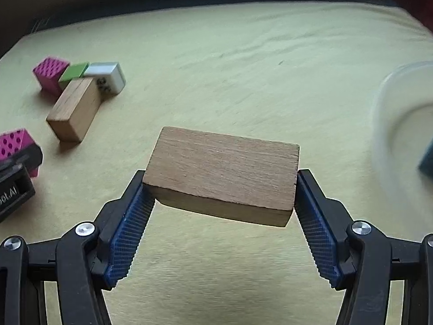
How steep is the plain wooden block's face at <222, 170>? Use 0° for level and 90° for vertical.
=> 8°
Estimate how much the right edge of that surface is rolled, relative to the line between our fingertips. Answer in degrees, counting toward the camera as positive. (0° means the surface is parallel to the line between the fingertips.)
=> 5
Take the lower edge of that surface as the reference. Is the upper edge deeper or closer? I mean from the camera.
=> deeper
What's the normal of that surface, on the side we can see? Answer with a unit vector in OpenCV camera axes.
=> [-0.11, -0.46, -0.88]
